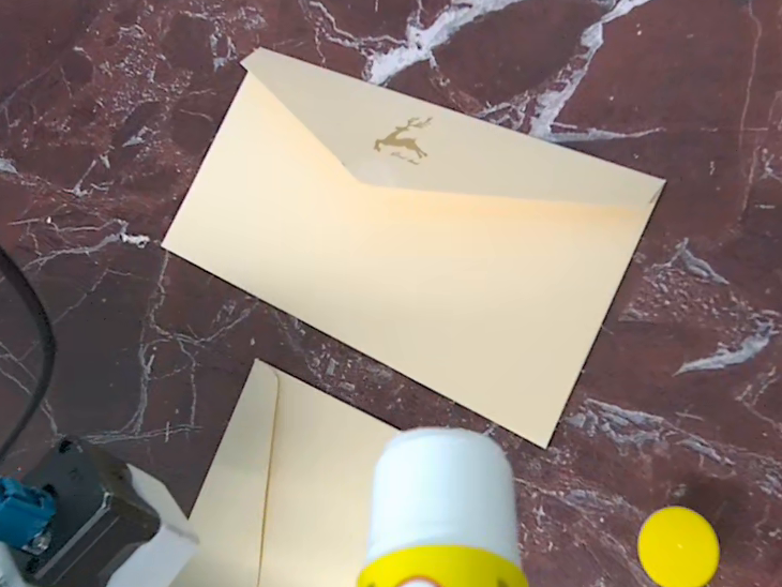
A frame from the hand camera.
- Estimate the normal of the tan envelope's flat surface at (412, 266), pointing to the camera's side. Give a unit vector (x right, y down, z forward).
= [-0.40, -0.29, -0.87]
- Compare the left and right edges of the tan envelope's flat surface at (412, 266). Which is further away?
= The left edge.
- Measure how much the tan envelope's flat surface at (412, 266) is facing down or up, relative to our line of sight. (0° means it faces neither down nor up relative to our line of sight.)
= 20 degrees up.
